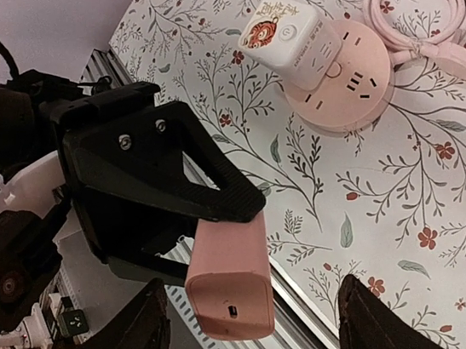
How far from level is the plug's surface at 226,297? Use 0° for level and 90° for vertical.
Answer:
43 degrees
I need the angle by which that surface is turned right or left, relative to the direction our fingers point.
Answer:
Left by 2 degrees
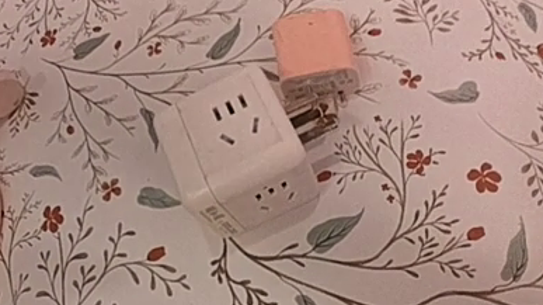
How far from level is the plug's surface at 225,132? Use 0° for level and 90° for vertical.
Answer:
1 degree
